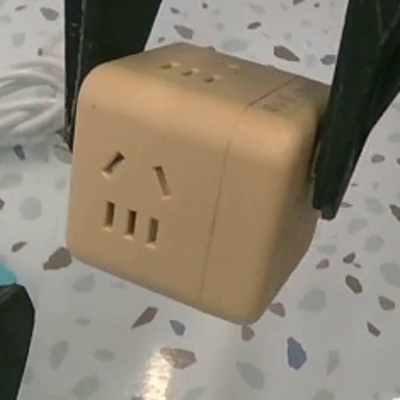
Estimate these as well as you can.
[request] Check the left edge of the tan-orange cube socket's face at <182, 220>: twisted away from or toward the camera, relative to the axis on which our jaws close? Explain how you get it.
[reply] Normal (right, down, forward): [-0.42, 0.36, -0.83]
Line between the fingertips: [1.00, 0.01, -0.07]
Result: Away from the camera.
